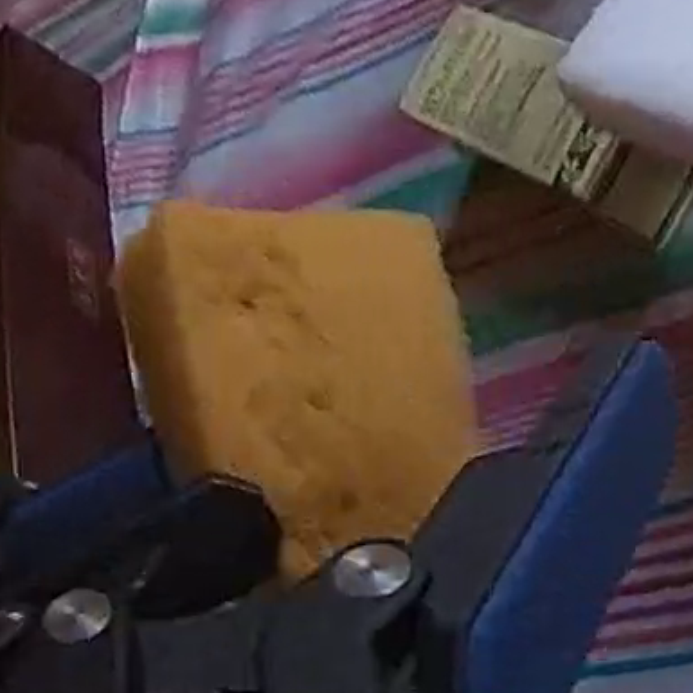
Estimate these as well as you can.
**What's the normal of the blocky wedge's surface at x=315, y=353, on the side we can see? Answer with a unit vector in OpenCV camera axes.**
(0.27, -0.23, -0.94)

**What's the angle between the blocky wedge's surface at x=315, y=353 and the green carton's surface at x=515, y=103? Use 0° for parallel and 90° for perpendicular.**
64°

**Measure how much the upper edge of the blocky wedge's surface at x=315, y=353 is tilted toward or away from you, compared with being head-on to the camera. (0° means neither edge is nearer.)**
away by 13°

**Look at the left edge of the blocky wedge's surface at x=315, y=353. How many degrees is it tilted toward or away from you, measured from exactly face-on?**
toward by 15°

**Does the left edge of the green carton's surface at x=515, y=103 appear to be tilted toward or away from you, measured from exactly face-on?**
away

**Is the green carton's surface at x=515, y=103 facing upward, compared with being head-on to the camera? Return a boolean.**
true

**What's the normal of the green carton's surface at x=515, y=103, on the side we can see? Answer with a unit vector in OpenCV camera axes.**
(-0.74, -0.29, -0.61)

